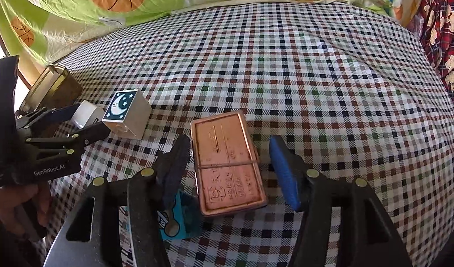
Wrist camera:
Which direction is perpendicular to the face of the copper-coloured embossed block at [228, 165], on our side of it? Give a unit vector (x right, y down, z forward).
[-0.13, -0.50, -0.85]
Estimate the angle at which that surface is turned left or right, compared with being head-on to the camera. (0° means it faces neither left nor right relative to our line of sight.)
Left by 7 degrees
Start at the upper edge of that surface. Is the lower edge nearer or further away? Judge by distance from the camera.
Nearer
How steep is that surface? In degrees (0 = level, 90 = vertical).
4 degrees
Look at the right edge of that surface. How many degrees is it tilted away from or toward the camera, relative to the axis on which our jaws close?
Toward by 7 degrees
